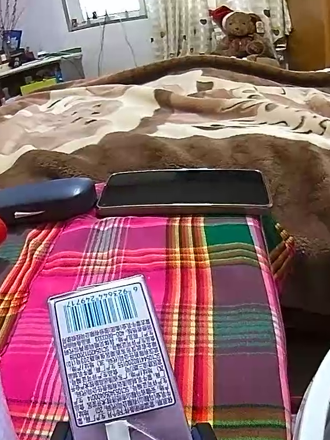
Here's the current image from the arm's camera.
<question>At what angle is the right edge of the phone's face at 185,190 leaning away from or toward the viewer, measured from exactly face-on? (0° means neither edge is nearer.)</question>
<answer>7 degrees toward.</answer>
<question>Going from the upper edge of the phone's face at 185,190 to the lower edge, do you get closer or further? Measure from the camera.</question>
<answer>Closer.</answer>
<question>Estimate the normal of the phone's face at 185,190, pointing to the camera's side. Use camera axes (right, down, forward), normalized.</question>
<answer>(-0.09, -0.82, -0.57)</answer>
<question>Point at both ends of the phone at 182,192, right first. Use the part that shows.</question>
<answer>271,196 and 93,196</answer>
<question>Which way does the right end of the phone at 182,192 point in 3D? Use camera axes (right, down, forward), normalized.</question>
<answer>(0.99, -0.01, -0.15)</answer>
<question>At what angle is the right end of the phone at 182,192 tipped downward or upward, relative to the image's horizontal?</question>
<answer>0 degrees.</answer>
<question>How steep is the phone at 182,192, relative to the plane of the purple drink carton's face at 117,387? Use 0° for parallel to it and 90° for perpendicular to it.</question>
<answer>9 degrees.</answer>
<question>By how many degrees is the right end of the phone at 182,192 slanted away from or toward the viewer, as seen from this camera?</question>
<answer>6 degrees toward.</answer>
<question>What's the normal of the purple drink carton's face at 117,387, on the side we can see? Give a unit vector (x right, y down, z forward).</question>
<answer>(0.04, -0.68, -0.73)</answer>
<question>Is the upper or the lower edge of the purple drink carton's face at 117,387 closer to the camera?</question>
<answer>Lower.</answer>
